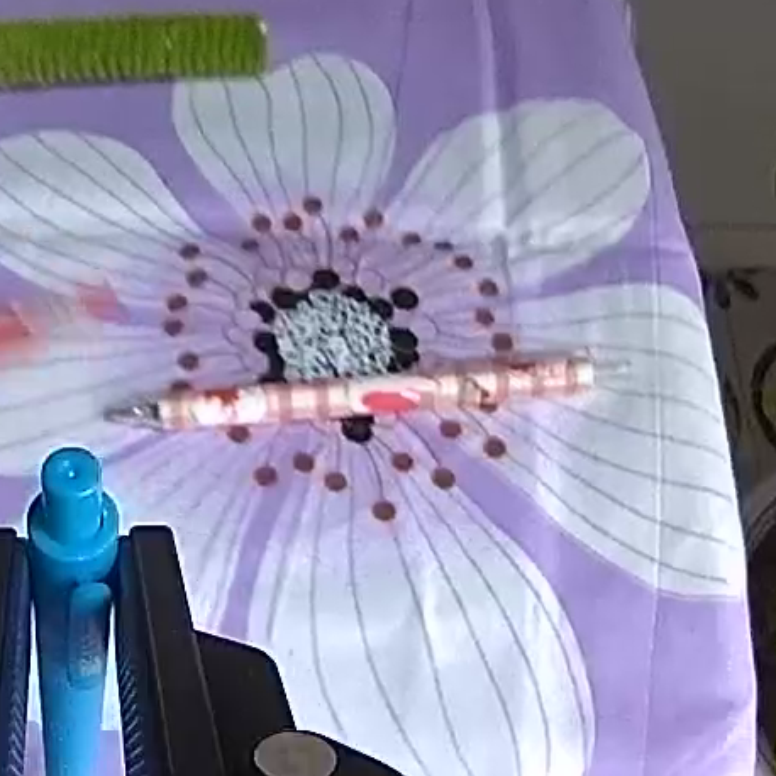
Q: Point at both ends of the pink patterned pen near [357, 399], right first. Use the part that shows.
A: [597, 376] and [115, 416]
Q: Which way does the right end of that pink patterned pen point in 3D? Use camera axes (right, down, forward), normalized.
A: (0.99, -0.08, 0.11)
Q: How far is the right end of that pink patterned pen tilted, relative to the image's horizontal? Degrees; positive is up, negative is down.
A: 5
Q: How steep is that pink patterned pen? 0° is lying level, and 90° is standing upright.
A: 1°
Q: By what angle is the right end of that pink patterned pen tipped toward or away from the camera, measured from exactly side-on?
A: Away by 5°
